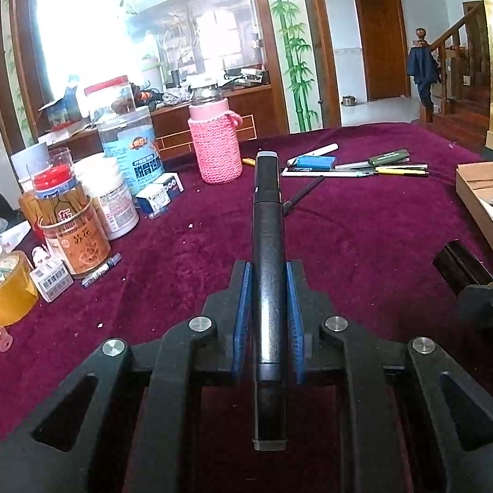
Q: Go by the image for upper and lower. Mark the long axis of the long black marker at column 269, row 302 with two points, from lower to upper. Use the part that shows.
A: column 272, row 450 and column 265, row 151
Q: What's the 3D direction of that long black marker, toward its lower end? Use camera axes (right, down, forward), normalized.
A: (-0.02, 0.86, -0.50)
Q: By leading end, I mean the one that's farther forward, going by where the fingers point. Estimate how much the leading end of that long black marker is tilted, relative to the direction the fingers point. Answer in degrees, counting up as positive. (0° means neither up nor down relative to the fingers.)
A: 34
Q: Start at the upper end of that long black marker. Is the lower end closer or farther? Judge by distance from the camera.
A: closer
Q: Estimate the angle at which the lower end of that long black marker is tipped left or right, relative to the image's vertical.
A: 1° right
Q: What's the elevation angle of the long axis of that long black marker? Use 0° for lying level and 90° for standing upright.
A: 23°
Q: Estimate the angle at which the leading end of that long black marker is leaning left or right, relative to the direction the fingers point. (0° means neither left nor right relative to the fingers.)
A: 1° left
